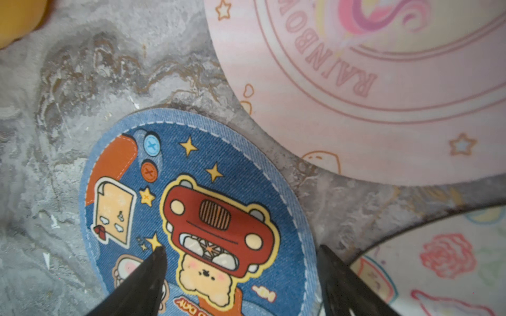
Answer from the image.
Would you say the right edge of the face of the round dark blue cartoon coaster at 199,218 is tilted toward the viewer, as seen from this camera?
yes

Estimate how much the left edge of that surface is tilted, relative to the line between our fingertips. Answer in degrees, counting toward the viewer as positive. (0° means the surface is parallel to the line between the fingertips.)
-16

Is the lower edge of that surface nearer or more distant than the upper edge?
more distant

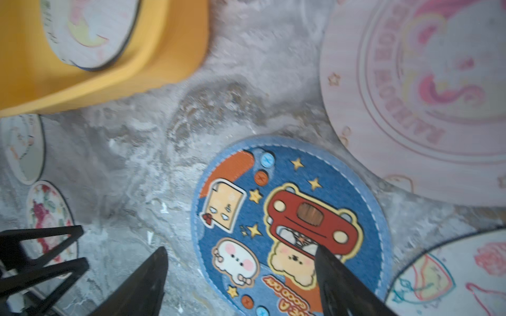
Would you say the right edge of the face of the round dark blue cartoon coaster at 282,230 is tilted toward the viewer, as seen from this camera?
yes

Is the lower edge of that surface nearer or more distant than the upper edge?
more distant

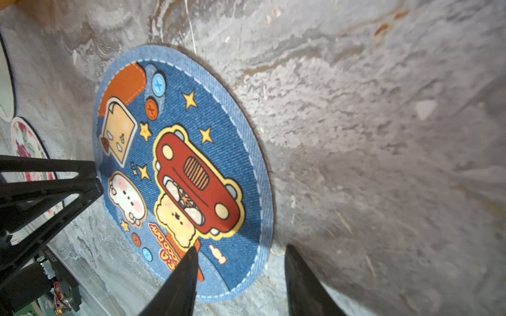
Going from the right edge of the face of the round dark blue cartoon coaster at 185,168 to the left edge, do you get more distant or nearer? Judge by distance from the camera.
more distant

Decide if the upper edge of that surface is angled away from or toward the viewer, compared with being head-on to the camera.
toward the viewer

